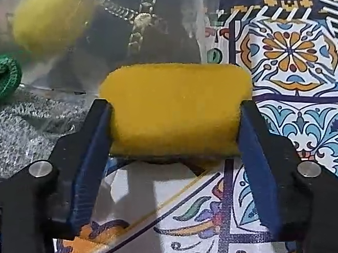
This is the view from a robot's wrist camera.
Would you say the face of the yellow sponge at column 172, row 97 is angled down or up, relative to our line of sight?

Up.

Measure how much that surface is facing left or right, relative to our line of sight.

Left by 4°.

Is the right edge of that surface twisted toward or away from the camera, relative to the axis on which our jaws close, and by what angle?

Toward by 4°.

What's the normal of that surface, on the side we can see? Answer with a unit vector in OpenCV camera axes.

x=-0.08, y=-0.28, z=-0.96

